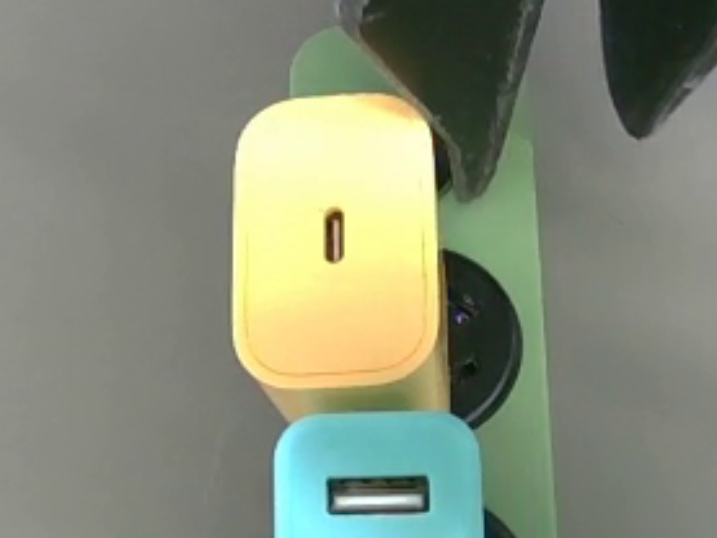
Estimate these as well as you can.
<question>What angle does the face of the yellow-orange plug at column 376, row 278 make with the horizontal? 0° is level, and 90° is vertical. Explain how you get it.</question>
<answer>Normal (right, down, forward): x=-0.08, y=-0.37, z=-0.93
Up: x=-0.15, y=-0.40, z=-0.91
Result: 4 deg.</answer>
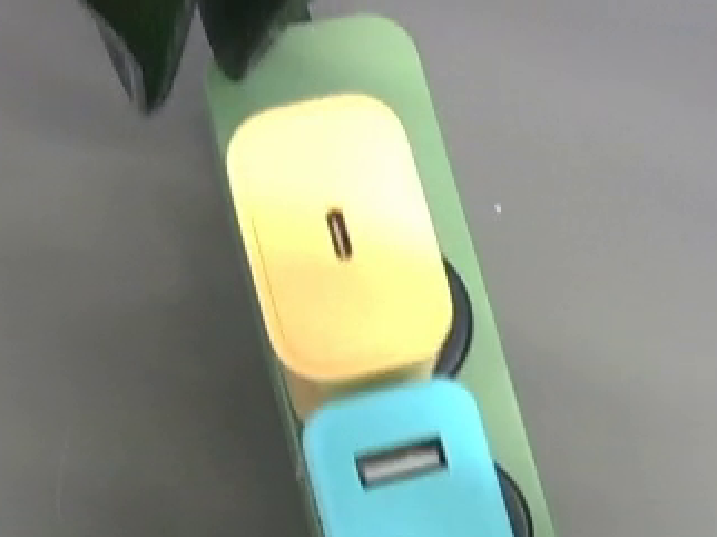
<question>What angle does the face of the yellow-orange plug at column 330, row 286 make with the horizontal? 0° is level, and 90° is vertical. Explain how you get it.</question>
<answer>Normal (right, down, forward): x=0.07, y=-0.40, z=-0.92
Up: x=0.07, y=-0.38, z=-0.92
Result: 1 deg.</answer>
